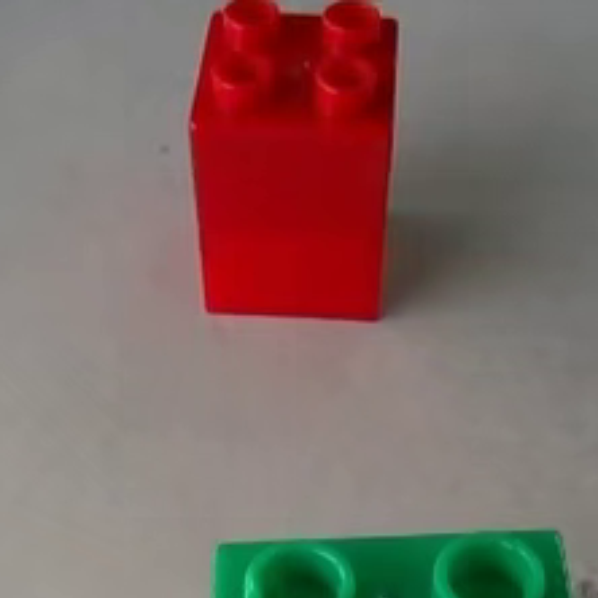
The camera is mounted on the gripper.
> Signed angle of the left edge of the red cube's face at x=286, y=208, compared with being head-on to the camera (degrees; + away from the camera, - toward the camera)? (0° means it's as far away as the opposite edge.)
5
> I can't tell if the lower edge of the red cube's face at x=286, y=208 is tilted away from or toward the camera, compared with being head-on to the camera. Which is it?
away from the camera
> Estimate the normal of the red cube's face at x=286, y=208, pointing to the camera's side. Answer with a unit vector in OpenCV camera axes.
x=-0.06, y=0.58, z=-0.82
